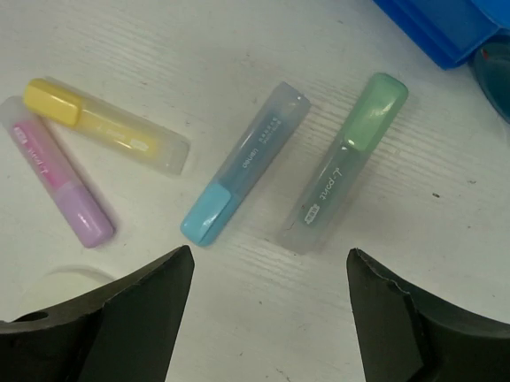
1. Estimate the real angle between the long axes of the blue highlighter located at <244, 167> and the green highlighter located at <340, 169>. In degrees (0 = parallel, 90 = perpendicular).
13°
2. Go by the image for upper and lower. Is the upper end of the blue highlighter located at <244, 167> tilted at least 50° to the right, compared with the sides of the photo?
nope
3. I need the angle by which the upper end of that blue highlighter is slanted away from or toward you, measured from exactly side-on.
toward me by 7°
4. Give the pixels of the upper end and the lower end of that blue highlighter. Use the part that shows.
<299, 92> and <190, 241>
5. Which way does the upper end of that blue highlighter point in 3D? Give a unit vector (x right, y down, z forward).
(0.59, -0.79, -0.15)
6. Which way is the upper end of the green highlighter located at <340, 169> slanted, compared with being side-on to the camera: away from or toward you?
toward me
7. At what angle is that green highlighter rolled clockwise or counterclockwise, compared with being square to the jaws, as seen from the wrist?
clockwise by 30°
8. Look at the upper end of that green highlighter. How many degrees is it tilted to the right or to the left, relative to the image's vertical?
to the right by 30°
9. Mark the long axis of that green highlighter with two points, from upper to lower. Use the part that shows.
<393, 77> and <292, 251>
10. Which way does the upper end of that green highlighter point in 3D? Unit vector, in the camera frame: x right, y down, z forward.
(0.43, -0.85, -0.30)
